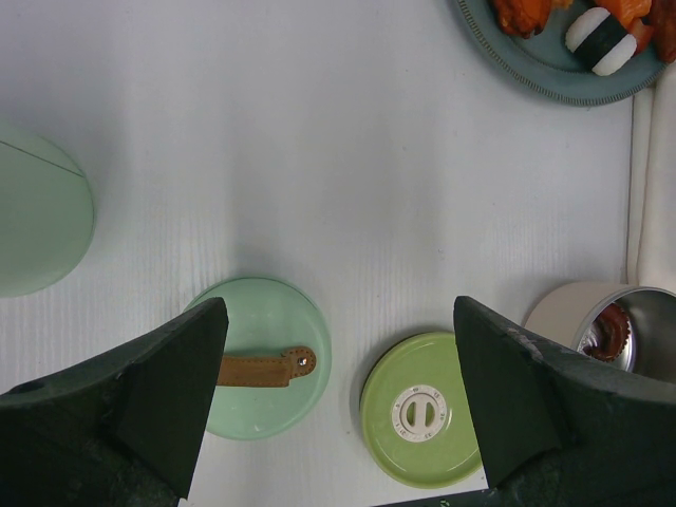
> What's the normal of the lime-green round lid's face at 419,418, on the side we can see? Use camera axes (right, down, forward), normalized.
x=0.20, y=0.03, z=-0.98
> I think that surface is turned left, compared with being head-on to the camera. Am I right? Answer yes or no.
No.
